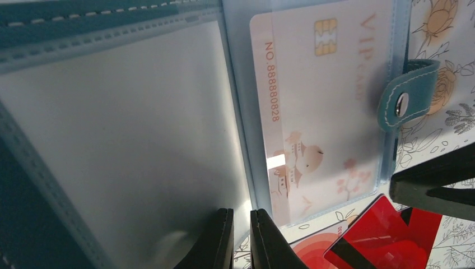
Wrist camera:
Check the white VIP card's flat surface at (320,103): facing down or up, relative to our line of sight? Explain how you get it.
Normal (right, down, forward): (0.33, 0.35, -0.88)
Result: down
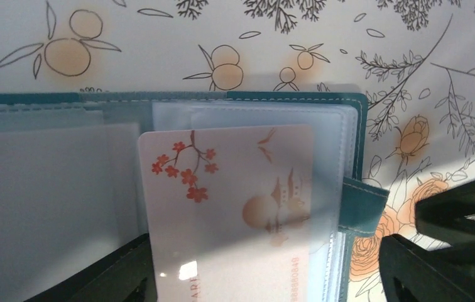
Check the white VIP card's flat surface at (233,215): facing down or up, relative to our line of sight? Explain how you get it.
Normal (right, down, forward): (0.17, 0.25, -0.95)
Result: down
